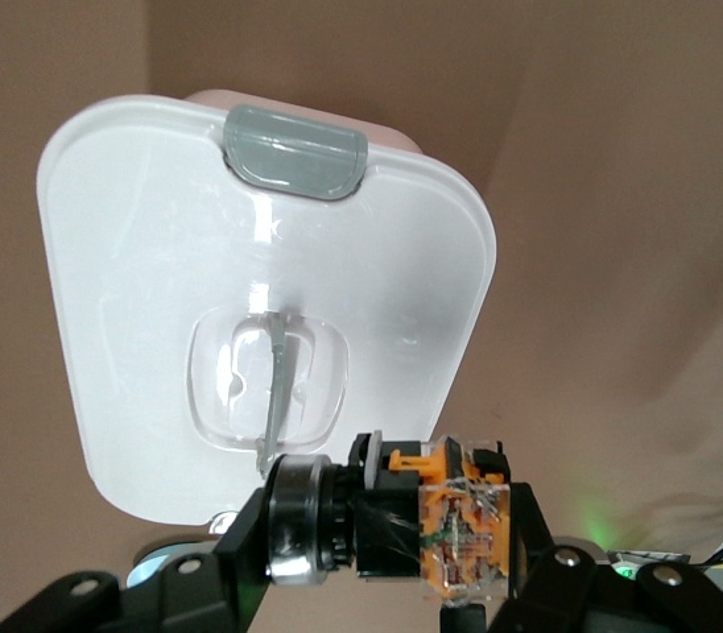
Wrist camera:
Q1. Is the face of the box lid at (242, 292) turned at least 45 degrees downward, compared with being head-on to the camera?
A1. No.

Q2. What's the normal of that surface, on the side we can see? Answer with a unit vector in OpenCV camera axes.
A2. x=0.02, y=0.61, z=-0.79

